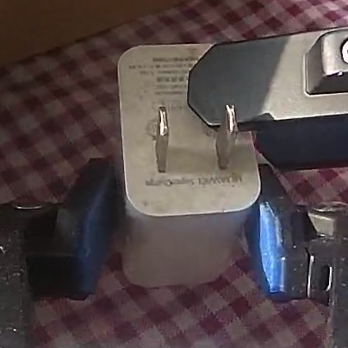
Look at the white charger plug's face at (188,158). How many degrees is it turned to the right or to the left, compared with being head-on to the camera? to the right by 2°
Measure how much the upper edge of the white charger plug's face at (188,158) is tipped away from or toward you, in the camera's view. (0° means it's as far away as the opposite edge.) away from me by 21°
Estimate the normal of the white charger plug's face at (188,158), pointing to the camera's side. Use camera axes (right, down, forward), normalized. x=0.01, y=-0.33, z=-0.94
